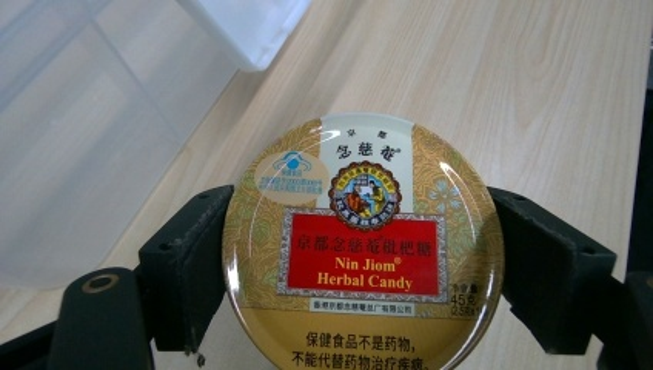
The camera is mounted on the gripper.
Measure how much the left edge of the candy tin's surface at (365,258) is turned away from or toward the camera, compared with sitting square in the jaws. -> away by 1°
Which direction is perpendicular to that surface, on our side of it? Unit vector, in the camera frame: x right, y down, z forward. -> [-0.01, -0.23, -0.97]
